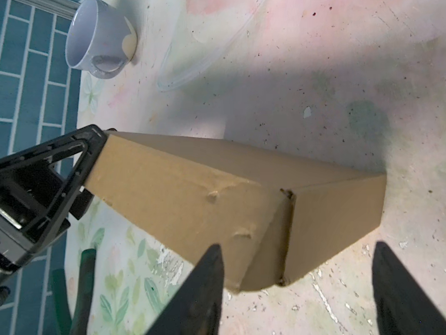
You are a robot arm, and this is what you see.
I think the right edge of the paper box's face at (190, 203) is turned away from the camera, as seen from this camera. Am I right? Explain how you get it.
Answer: Normal (right, down, forward): x=-0.70, y=-0.25, z=-0.67
Result: No
